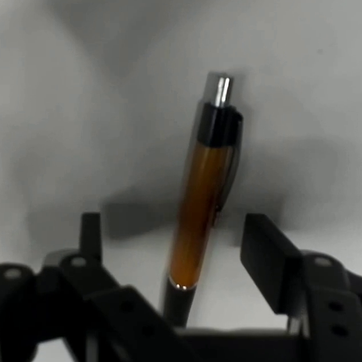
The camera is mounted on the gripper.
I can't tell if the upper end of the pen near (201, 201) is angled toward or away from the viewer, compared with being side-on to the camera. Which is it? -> toward
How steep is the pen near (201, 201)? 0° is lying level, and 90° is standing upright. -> 1 degree
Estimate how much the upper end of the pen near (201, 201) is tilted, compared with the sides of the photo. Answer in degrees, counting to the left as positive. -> -14
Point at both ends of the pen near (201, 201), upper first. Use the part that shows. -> (232, 75) and (170, 324)
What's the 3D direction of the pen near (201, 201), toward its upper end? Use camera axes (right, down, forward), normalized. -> x=0.19, y=-0.91, z=-0.37
